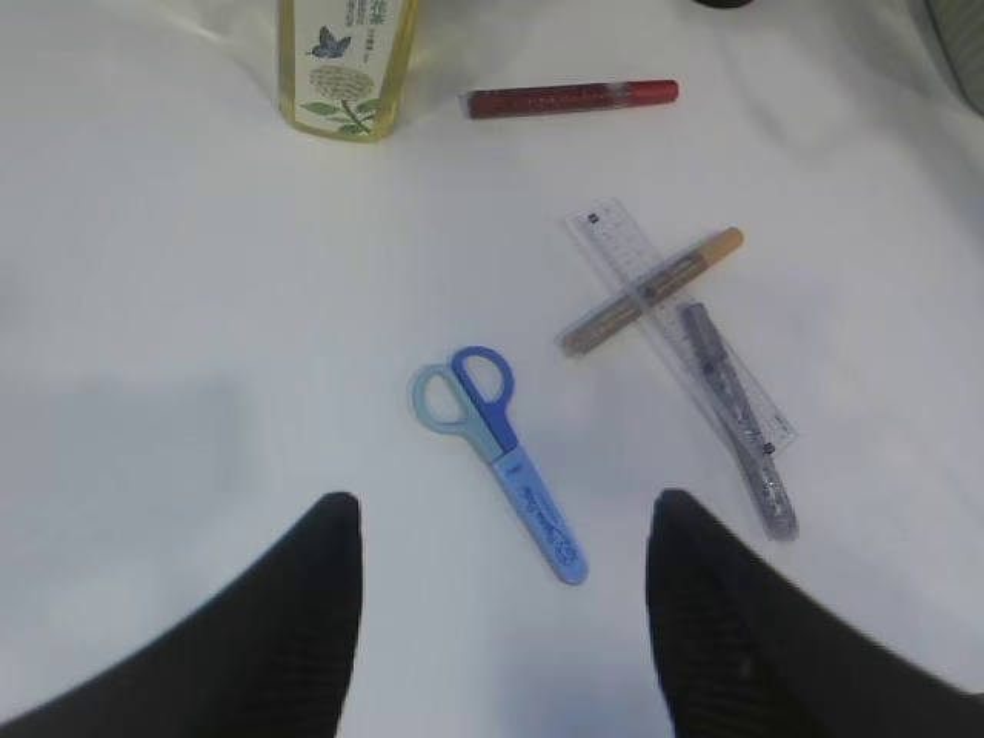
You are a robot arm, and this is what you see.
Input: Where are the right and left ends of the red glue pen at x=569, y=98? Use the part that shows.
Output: x=678, y=90 and x=464, y=106
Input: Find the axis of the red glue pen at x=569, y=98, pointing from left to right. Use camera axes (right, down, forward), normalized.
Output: [0.93, -0.18, 0.31]
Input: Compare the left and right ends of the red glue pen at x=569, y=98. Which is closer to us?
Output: left
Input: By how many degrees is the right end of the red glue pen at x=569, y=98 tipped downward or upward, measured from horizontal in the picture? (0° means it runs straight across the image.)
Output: 4° up
